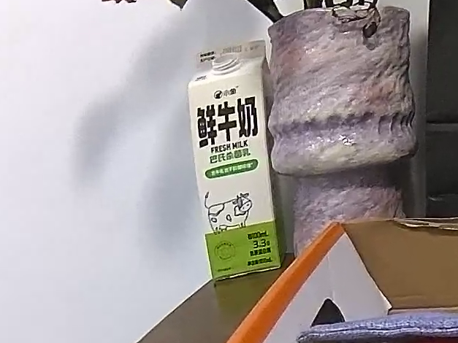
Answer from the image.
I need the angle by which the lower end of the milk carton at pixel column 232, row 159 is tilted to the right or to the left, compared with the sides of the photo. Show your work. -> Ends: lower column 248, row 273; upper column 225, row 46
Result: right by 6 degrees
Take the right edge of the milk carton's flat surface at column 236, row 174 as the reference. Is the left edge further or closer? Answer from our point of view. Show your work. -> Normal (right, down, forward): [-0.20, 0.08, -0.98]
Result: further
